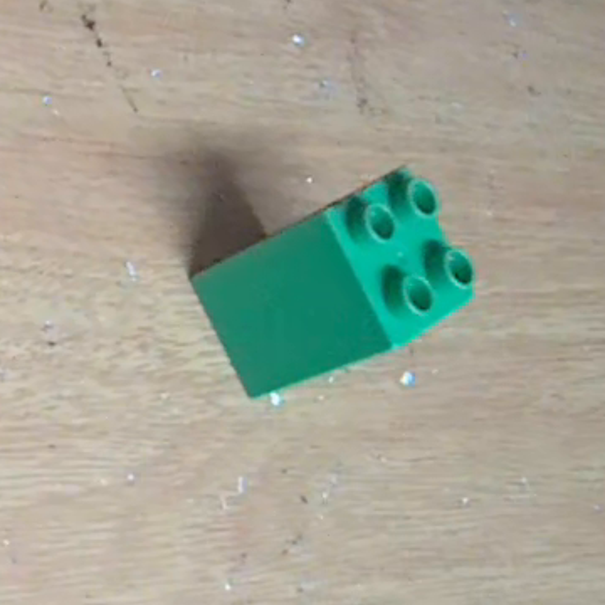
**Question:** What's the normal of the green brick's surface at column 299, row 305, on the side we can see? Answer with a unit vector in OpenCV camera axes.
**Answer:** (-0.52, 0.29, -0.80)

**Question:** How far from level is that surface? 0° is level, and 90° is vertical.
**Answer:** 90°

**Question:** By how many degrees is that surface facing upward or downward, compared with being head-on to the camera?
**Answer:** 20° down

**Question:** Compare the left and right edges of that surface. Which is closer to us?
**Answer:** right

